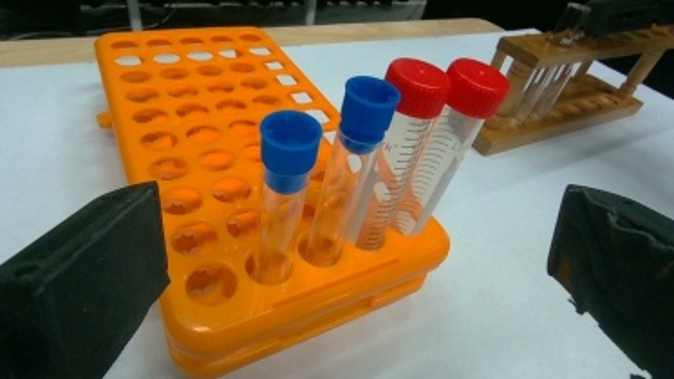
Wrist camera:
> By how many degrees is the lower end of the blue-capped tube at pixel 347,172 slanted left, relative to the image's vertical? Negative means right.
16
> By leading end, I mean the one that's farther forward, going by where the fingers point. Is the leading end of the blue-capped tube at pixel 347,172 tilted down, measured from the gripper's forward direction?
yes
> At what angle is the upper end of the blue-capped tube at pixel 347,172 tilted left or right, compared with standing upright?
1° right
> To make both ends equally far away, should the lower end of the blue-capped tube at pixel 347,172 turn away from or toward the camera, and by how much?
turn it 45° toward the camera
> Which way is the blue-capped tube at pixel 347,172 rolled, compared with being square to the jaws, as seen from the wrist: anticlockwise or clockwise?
clockwise
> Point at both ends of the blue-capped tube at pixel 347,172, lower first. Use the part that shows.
319,266 and 374,77
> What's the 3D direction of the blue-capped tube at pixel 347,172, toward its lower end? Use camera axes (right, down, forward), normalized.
(-0.19, 0.69, 0.70)
